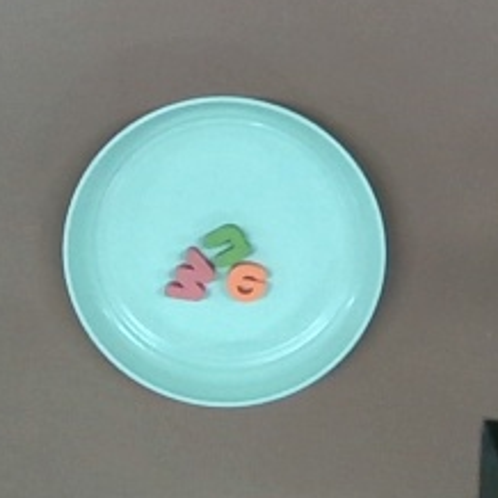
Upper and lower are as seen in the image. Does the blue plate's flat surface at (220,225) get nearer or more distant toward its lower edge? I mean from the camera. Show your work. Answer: Normal (right, down, forward): (-0.05, 0.32, -0.95)
Result: More distant.
